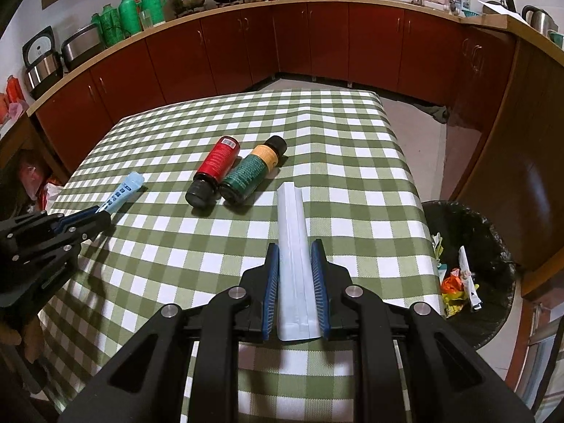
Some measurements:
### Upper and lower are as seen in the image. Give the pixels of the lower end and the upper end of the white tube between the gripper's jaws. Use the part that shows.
(x=300, y=341) and (x=290, y=181)

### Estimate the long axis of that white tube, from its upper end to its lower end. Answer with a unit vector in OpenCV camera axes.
x=0.02, y=0.81, z=-0.59

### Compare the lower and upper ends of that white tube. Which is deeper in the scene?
upper

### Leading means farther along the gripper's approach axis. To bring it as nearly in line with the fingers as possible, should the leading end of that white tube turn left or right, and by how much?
turn it right by 4°

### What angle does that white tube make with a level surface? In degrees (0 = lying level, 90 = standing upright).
2°

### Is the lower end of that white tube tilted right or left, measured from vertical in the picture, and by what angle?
right by 4°

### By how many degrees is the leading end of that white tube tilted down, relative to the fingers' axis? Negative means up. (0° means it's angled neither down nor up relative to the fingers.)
-35

